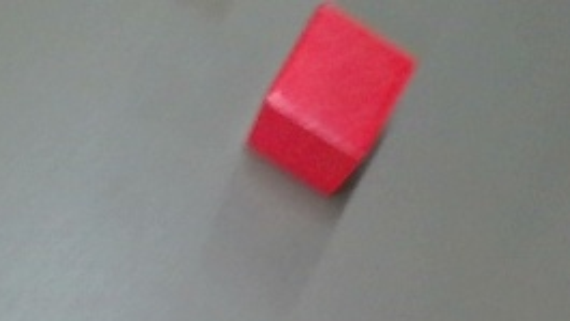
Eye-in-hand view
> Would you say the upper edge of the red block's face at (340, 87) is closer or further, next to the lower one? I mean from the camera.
further
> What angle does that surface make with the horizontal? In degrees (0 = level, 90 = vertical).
8 degrees
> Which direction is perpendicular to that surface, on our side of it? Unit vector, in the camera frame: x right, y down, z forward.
(0.21, -0.27, -0.94)
